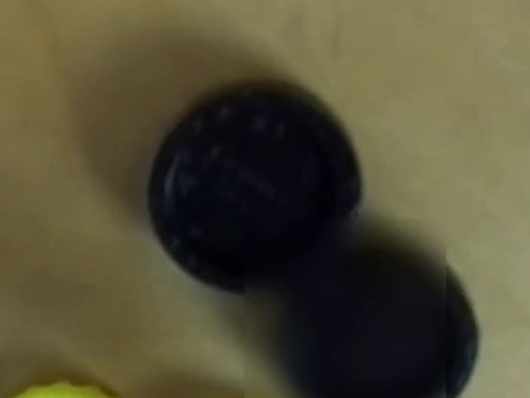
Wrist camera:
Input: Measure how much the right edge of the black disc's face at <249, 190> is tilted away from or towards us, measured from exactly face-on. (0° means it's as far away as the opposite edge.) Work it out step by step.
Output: Normal (right, down, forward): x=-0.02, y=0.32, z=-0.95
Result: 2 deg towards
